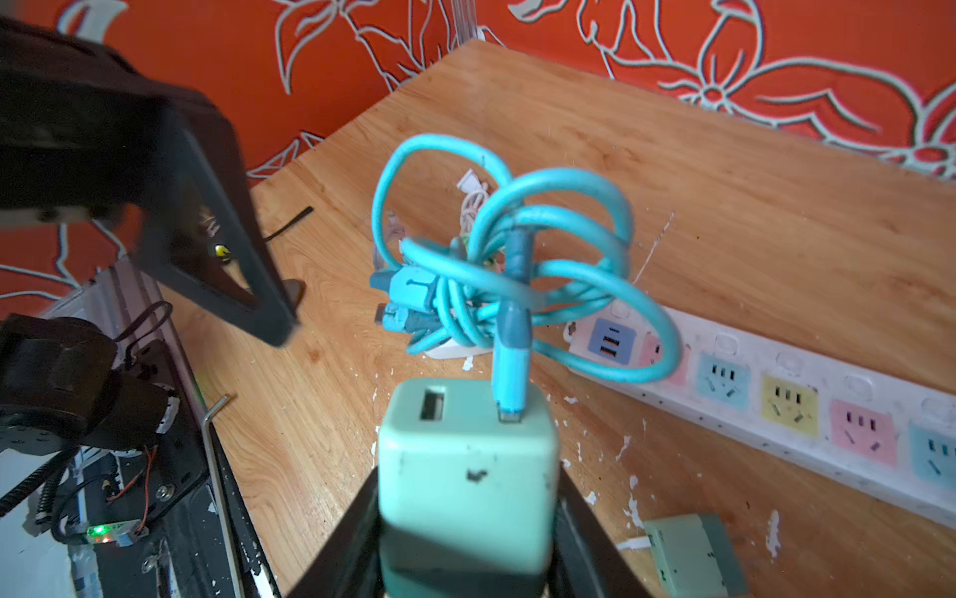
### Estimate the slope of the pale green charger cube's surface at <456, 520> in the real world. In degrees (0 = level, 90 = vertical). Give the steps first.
Normal (right, down, forward): x=0.03, y=0.21, z=-0.98
Up: x=-0.14, y=-0.52, z=-0.84
Result: 44°

